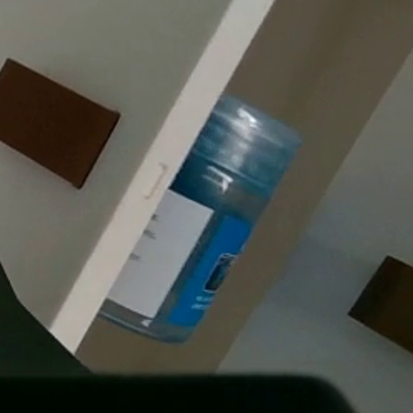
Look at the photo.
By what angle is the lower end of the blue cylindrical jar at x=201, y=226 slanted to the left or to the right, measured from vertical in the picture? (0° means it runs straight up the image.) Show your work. Ends: lower x=139, y=337; upper x=264, y=112
Result: left by 29°
